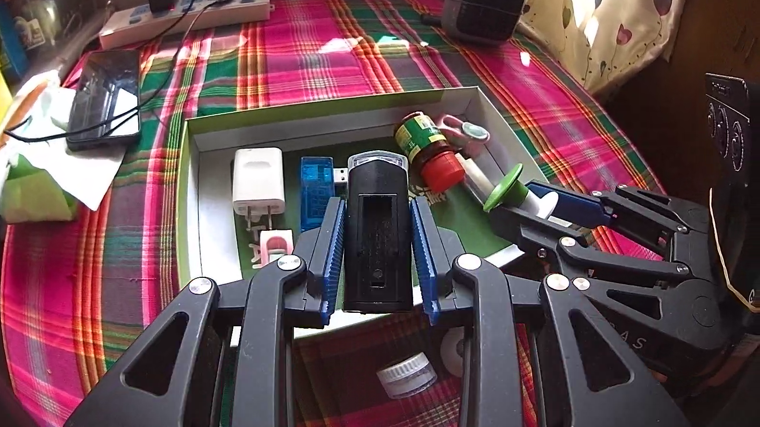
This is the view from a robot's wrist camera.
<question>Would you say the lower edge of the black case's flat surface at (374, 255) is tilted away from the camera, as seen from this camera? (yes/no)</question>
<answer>No.</answer>
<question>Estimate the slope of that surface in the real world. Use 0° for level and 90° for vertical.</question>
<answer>15 degrees.</answer>
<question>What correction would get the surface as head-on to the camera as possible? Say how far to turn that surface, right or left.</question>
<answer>0 degrees.</answer>
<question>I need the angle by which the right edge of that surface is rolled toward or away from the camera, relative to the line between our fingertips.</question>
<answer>0 degrees.</answer>
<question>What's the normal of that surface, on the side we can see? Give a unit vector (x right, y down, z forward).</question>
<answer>x=0.02, y=-0.28, z=-0.96</answer>
